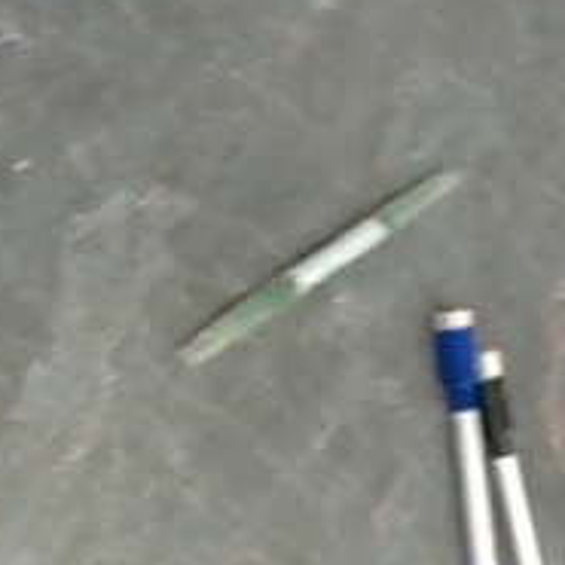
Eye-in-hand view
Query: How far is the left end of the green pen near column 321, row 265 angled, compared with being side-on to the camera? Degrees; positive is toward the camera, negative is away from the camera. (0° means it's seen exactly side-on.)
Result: 39
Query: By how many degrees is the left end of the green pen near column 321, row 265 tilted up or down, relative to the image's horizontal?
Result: 34 deg down
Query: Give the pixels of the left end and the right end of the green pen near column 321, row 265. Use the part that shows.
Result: column 184, row 359 and column 459, row 172
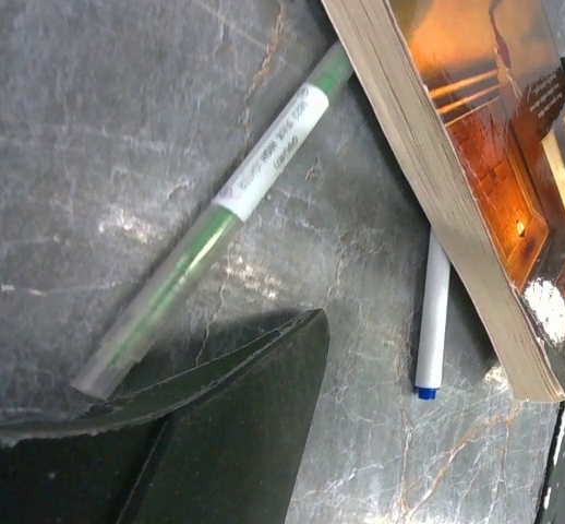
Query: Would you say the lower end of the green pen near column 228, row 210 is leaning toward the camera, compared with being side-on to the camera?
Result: yes
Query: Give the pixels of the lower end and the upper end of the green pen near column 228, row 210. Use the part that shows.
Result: column 86, row 394 and column 350, row 53
